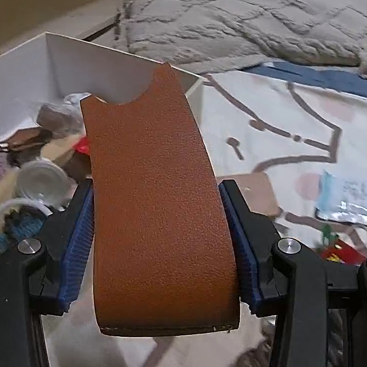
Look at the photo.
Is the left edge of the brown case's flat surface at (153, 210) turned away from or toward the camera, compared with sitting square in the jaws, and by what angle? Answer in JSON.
{"direction": "away", "degrees": 5}
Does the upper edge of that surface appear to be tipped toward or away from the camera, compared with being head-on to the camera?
Away
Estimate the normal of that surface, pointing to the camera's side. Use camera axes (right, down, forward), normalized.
[-0.02, -0.47, -0.88]
